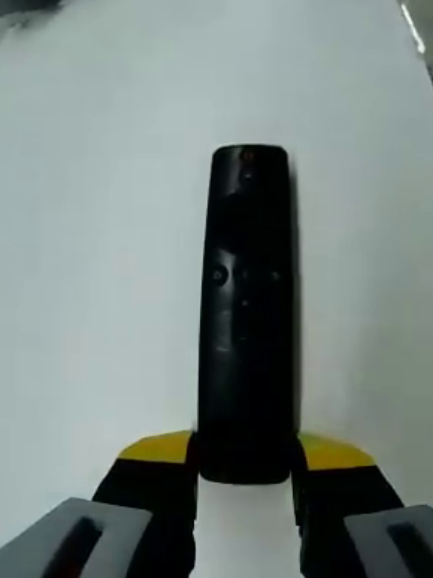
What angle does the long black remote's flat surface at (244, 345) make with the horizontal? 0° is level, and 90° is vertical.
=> 3°.
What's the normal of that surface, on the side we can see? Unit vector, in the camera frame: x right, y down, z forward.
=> [-0.14, -0.18, -0.97]
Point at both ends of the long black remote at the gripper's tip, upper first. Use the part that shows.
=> (249, 145) and (245, 483)
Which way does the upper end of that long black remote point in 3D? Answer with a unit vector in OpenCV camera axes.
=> [0.03, -0.98, 0.18]
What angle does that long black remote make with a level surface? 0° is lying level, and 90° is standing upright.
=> 2°.
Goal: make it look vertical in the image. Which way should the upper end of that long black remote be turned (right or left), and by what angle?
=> Turn it 1° left.
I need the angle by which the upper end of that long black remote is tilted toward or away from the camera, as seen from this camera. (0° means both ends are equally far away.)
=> 8° away.
